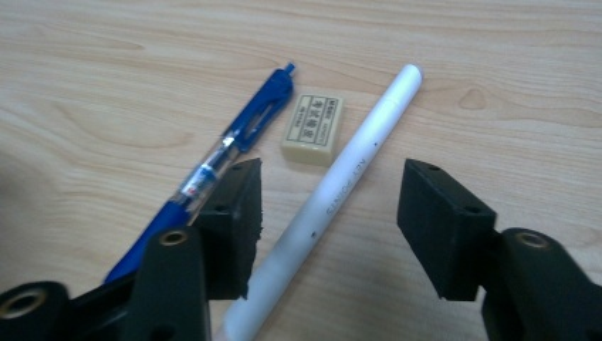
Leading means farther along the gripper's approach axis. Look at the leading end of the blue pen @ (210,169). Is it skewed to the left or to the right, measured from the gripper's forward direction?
Right
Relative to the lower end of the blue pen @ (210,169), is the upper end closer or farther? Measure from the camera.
Farther
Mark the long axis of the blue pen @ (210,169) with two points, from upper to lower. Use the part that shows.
(296,67) and (112,286)
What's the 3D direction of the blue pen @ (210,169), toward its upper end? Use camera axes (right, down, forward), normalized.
(0.51, -0.75, 0.41)
